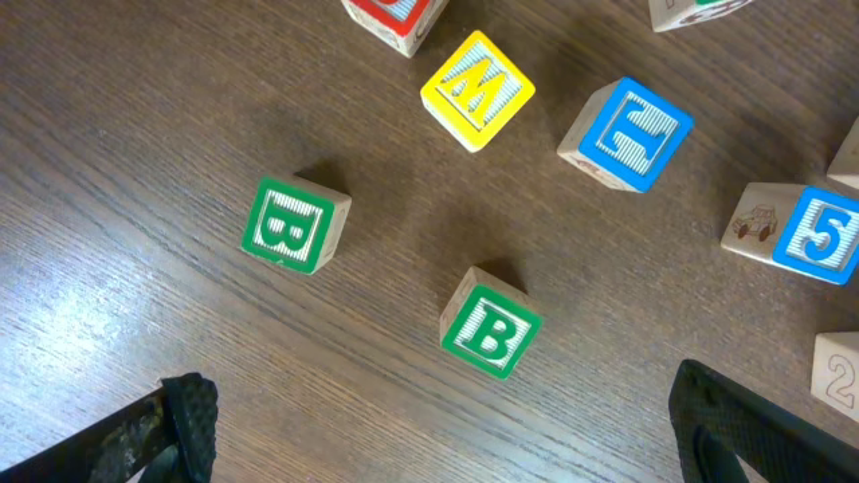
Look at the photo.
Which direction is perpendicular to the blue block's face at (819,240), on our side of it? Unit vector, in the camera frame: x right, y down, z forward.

(-0.05, 0.18, -0.98)

